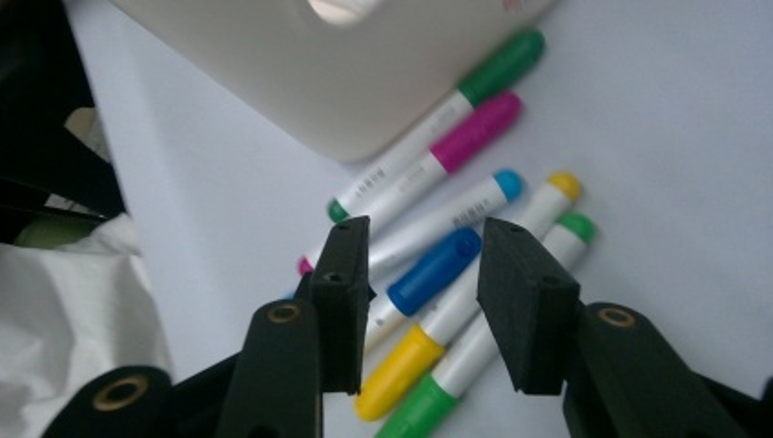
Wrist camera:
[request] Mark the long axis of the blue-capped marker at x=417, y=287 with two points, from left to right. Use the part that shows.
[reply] x=356, y=340 and x=476, y=234
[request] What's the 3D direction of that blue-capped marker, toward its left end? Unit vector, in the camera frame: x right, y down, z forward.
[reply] (-0.73, 0.67, 0.11)
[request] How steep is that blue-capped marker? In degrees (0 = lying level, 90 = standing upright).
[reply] 0°.
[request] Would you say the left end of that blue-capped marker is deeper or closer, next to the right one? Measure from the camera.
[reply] Deeper.
